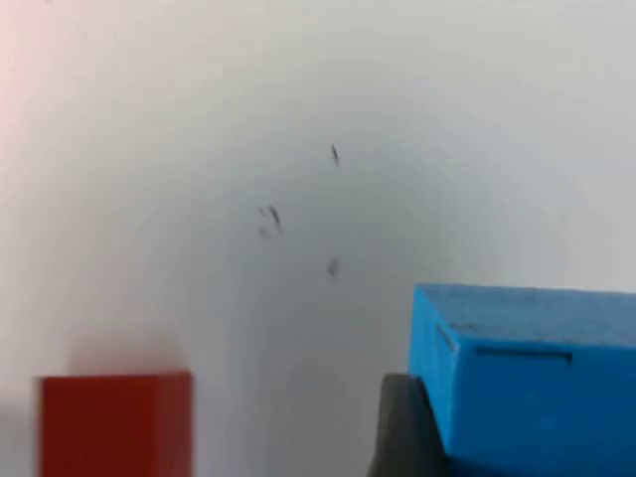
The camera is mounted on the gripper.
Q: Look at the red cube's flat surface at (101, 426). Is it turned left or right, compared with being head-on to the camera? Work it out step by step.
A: Normal (right, down, forward): [-0.10, -0.15, -0.98]
Result: Left
